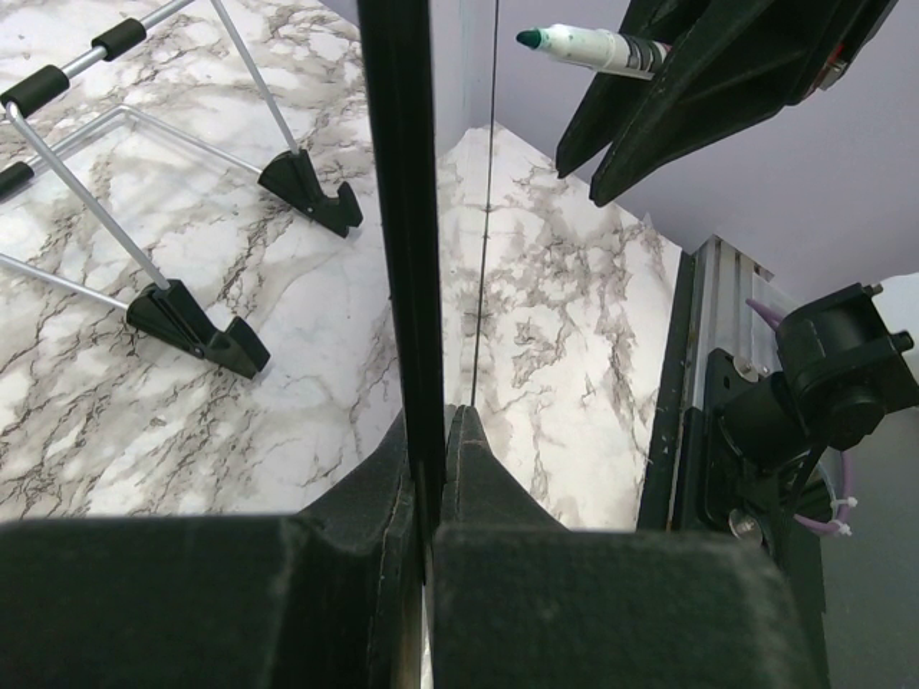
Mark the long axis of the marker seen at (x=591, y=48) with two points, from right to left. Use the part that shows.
(x=665, y=63) and (x=517, y=34)
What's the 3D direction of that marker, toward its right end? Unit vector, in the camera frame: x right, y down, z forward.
[0.69, -0.26, 0.67]
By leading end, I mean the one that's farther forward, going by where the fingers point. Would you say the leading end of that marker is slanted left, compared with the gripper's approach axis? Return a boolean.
False
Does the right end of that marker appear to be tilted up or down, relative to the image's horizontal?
Down.
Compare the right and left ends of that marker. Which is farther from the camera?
Right.
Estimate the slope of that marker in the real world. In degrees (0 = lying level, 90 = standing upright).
2°.
